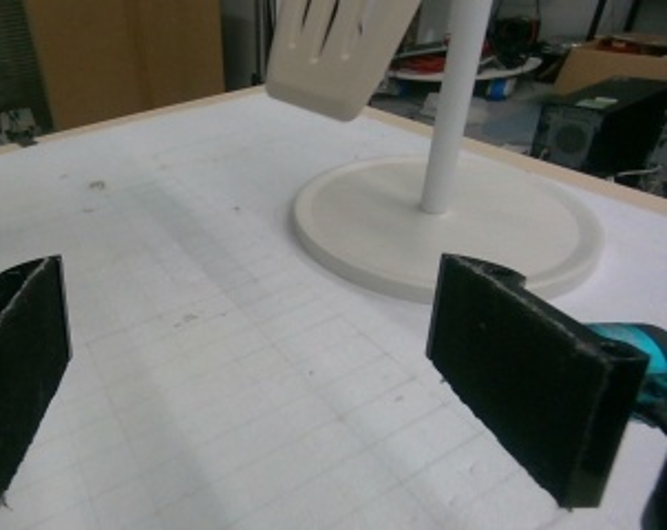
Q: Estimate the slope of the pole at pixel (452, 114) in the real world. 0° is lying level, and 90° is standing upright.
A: 89 deg
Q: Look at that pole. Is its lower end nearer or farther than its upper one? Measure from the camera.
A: Farther
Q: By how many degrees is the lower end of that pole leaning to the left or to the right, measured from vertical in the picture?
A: 11 deg to the left
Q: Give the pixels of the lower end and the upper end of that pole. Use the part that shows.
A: (432, 213) and (475, 0)
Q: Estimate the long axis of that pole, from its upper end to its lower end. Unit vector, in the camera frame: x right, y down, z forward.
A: (-0.06, 0.82, 0.57)
